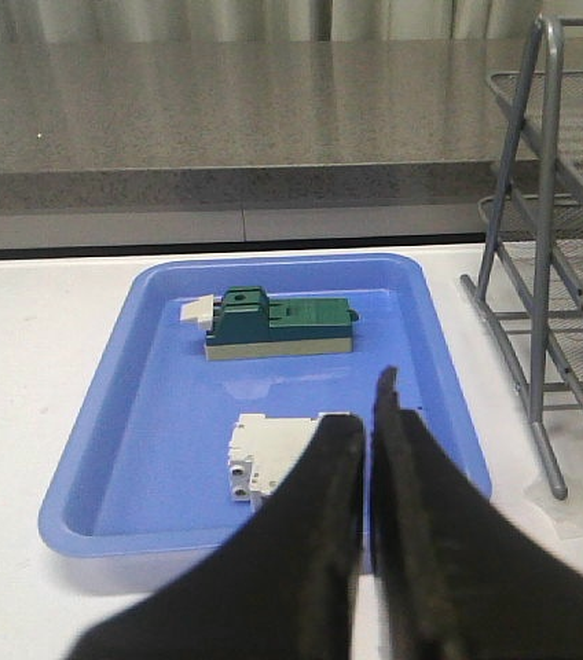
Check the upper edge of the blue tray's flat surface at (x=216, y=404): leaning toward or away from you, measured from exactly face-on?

Away

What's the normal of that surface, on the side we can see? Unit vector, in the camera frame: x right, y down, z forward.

(-0.05, -0.82, -0.57)

